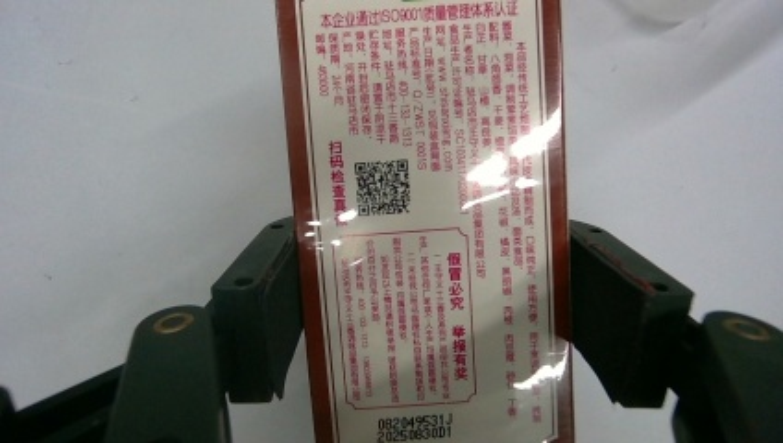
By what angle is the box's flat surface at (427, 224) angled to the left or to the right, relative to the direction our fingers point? 0 deg
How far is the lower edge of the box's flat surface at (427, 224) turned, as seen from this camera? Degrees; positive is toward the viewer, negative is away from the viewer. -6
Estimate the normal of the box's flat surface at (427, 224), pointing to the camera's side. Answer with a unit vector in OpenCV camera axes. x=-0.01, y=0.10, z=-1.00
